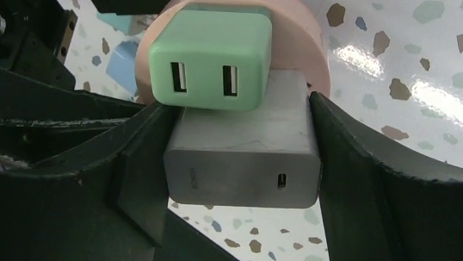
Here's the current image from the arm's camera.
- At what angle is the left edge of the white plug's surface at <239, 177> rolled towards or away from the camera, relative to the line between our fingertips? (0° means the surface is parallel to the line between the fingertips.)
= 3 degrees away
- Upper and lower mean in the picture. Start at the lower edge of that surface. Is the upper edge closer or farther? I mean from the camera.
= closer
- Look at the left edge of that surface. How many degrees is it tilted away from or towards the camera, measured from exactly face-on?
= 6 degrees away
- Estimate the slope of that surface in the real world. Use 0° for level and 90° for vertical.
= 22 degrees
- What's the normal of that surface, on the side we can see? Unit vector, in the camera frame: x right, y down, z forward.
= [-0.09, 0.61, -0.78]
